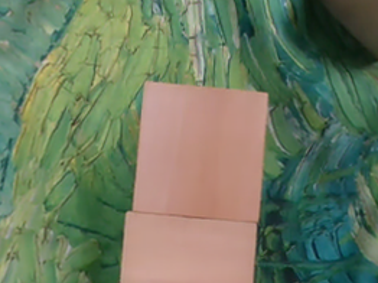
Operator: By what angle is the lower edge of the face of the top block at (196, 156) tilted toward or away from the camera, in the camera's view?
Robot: toward by 4 deg
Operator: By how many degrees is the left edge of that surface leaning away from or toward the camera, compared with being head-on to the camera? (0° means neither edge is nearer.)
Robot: toward by 4 deg
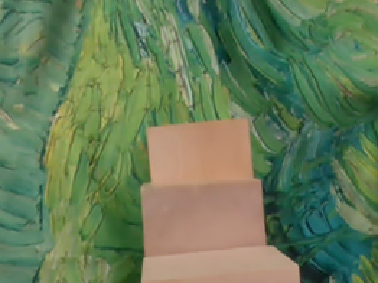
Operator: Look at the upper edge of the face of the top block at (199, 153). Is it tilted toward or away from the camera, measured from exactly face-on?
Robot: away
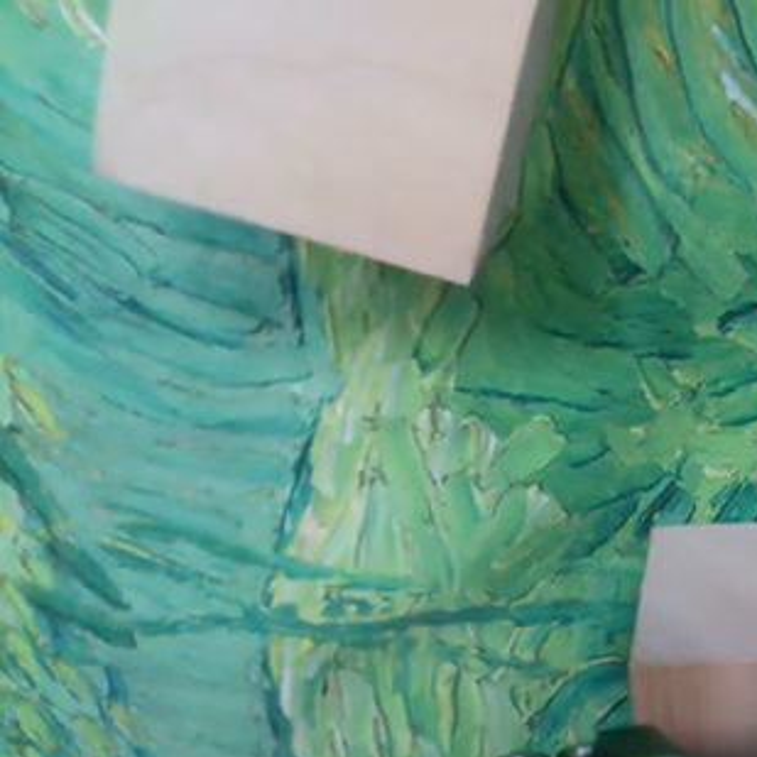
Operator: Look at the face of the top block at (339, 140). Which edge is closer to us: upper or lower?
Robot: upper
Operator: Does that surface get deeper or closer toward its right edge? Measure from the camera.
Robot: closer
